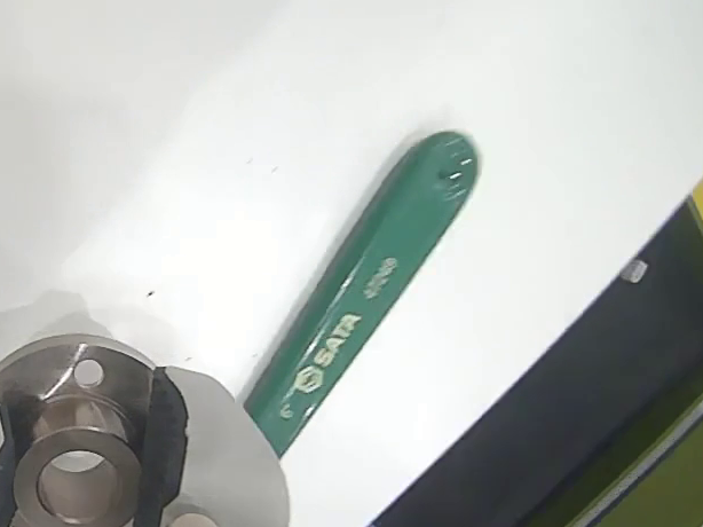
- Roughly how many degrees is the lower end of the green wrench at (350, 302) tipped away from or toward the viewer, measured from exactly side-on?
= 7° toward
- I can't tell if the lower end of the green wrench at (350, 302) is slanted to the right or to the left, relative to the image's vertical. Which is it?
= left
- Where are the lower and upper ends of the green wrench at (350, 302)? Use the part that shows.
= (257, 442) and (459, 132)
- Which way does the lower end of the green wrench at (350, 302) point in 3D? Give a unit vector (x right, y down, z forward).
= [-0.50, 0.85, -0.17]
